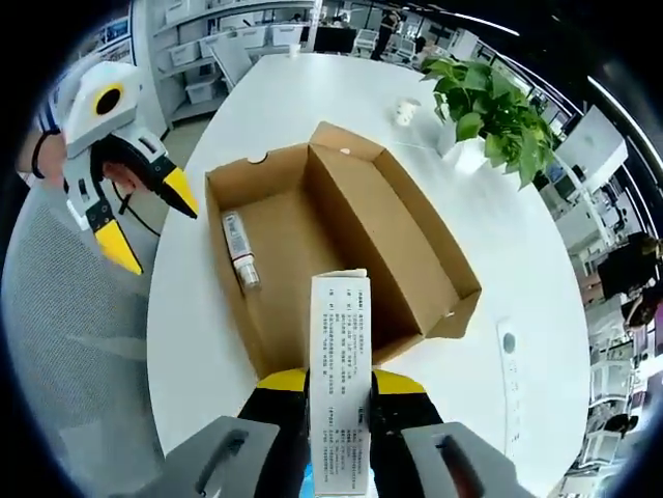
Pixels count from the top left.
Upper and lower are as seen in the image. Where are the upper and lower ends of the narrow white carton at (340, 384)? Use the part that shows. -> (340, 270) and (340, 495)
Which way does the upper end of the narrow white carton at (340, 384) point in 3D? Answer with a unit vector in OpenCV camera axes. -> (0.02, -0.90, 0.43)
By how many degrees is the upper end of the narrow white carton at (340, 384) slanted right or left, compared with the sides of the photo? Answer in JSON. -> {"direction": "none", "degrees": 0}
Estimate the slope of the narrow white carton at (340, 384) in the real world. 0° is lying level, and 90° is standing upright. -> 3°
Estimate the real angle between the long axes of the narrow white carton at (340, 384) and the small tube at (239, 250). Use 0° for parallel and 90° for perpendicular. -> 26°
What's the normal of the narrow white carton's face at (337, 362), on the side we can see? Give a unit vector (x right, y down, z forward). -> (0.01, -0.42, -0.91)
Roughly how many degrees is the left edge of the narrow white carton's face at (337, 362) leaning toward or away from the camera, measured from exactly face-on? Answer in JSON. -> {"direction": "toward", "degrees": 2}
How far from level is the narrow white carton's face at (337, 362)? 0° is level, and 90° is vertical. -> 8°
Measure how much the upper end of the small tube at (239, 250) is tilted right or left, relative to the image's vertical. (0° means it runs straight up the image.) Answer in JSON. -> {"direction": "left", "degrees": 16}
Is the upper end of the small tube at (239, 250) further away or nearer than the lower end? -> further away
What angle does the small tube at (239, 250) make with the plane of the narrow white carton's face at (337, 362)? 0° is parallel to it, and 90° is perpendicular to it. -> 3°
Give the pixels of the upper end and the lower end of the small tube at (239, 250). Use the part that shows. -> (229, 211) and (252, 288)
